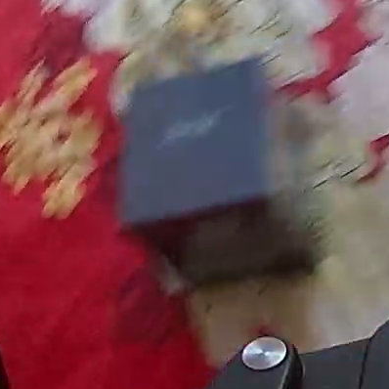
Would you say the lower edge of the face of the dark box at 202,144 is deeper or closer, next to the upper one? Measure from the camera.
closer
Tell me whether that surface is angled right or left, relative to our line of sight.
left
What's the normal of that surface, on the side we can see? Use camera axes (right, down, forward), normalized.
[-0.41, -0.44, -0.80]
